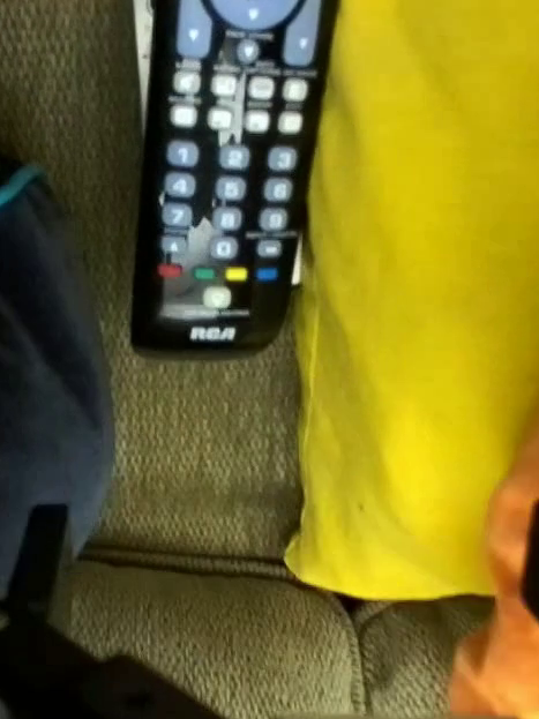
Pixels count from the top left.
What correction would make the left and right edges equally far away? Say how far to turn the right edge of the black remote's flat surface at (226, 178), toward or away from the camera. turn it 4 degrees toward the camera
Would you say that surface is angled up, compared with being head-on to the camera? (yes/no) no
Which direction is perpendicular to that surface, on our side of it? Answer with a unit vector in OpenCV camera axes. (0.11, 0.44, -0.89)
